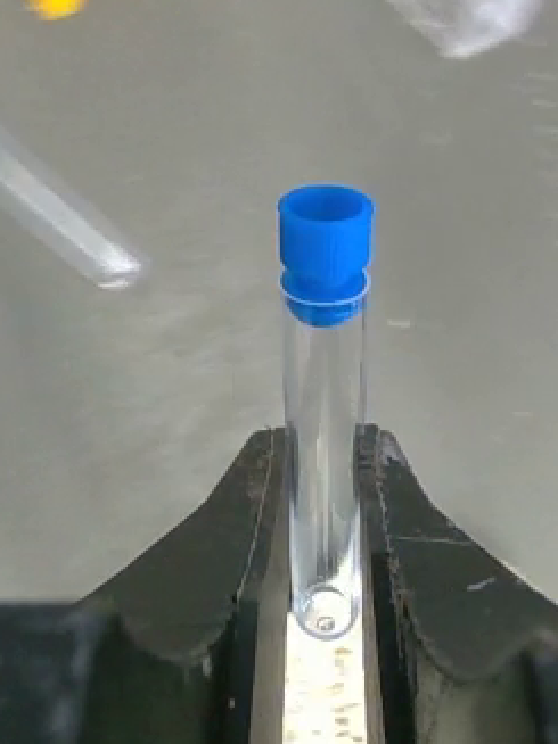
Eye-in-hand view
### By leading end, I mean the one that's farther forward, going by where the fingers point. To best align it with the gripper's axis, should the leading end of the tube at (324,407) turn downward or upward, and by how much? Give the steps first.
Ends: upper (325,185); lower (323,638)
Axis, lower to upper (right, down, forward): [-0.03, -0.81, -0.59]
Fingers: [0.04, -0.79, 0.62]
Result: turn it 74 degrees down

